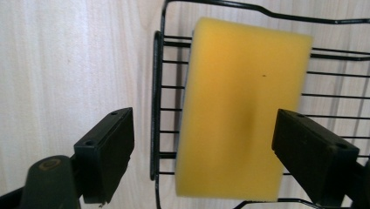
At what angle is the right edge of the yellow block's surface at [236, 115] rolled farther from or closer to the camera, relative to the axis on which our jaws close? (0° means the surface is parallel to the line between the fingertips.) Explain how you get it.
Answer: Normal (right, down, forward): [0.08, 0.20, -0.98]
Line between the fingertips: [1.00, 0.01, 0.01]
Result: 4 degrees farther from the camera
